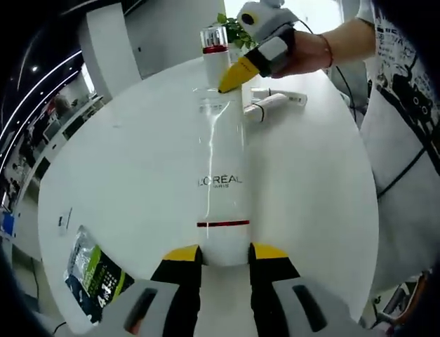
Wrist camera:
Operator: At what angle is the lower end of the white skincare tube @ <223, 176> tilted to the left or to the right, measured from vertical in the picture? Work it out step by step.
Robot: Ends: lower <223, 265>; upper <222, 88>
Result: 0°
